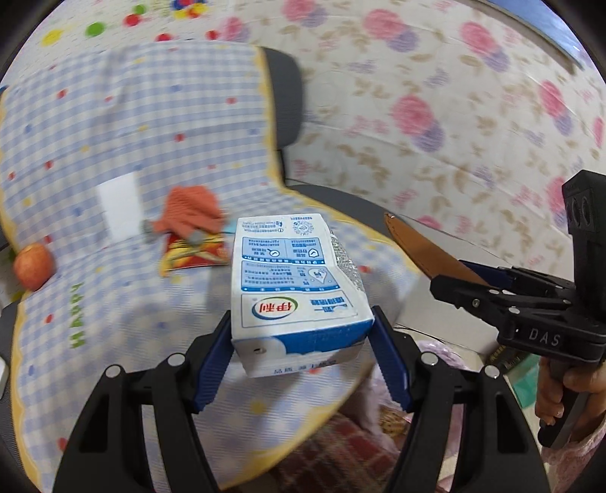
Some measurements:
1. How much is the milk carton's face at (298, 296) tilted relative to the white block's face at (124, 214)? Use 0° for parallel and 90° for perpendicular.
86 degrees
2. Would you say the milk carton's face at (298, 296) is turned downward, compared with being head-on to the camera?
nope
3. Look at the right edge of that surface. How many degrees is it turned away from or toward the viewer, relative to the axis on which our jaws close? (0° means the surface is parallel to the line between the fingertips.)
5 degrees away
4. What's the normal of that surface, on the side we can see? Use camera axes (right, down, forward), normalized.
[0.09, -0.87, -0.48]
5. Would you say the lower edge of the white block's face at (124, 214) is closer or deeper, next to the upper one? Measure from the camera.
deeper
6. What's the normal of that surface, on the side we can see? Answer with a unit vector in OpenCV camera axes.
[0.66, 0.36, -0.66]
